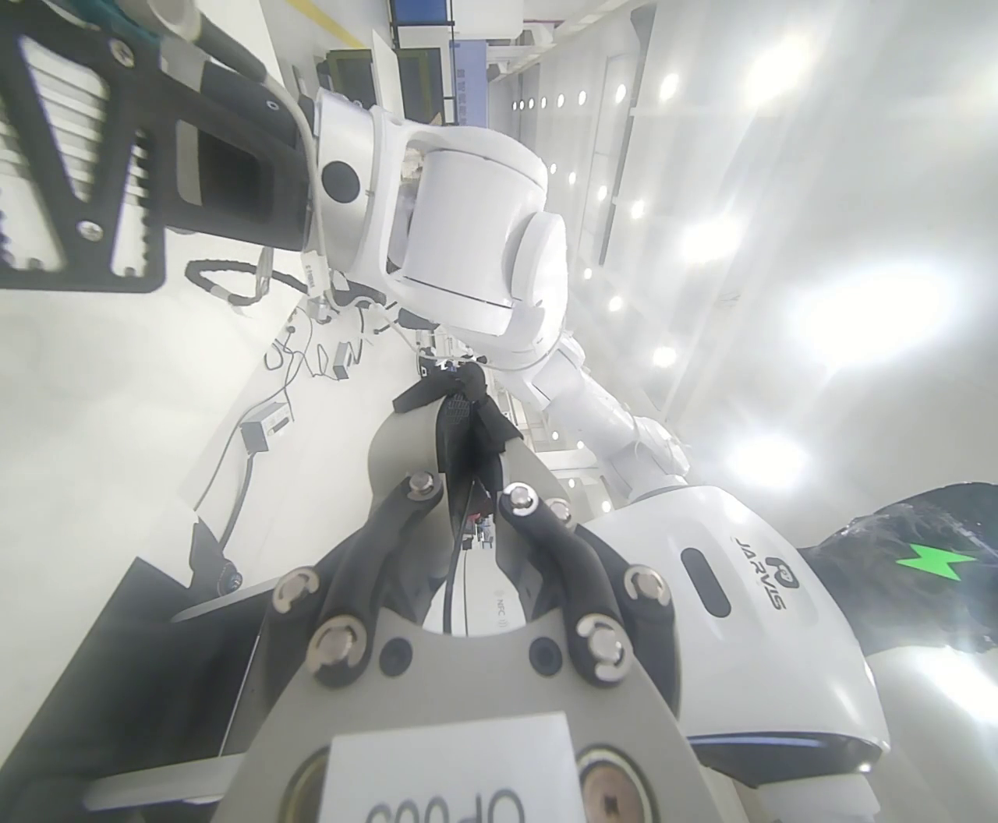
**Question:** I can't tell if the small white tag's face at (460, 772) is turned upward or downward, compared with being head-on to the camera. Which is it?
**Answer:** Up

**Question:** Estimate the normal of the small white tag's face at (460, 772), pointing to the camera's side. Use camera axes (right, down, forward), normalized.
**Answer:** (0.02, -0.84, -0.54)

